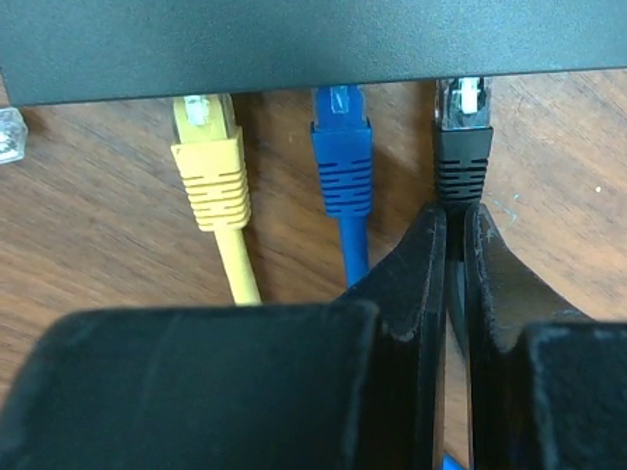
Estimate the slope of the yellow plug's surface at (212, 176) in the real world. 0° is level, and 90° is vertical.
6 degrees
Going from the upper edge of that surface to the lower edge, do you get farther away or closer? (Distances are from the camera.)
Farther away
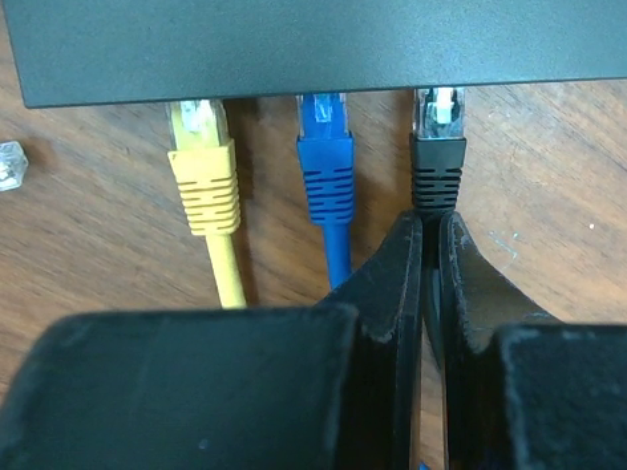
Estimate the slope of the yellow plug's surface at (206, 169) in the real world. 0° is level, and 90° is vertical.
5 degrees
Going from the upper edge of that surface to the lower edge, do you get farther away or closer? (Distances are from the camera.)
Farther away
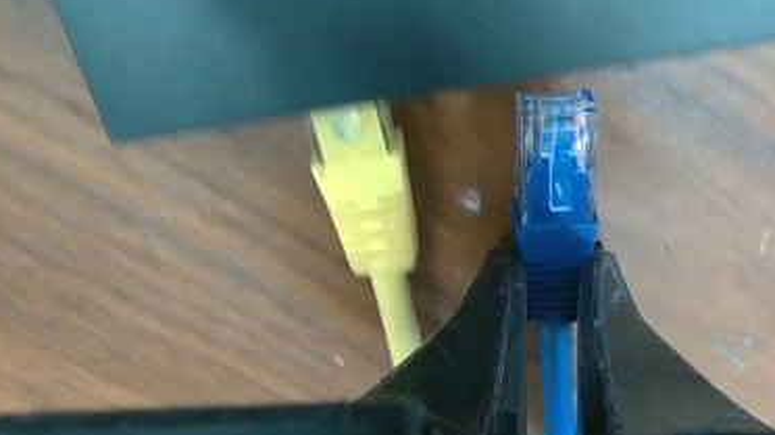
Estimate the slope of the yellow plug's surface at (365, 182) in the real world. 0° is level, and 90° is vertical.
1 degree
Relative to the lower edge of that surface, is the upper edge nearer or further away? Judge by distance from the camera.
Nearer
